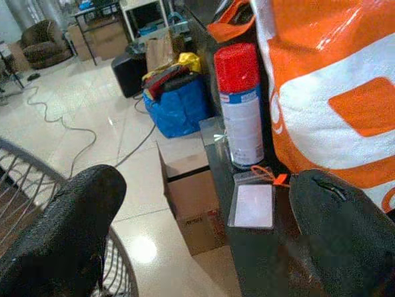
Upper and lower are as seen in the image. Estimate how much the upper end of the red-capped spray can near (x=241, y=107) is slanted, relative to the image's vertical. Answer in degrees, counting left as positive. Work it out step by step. Ends: upper (x=232, y=45); lower (x=249, y=166)
Result: 8
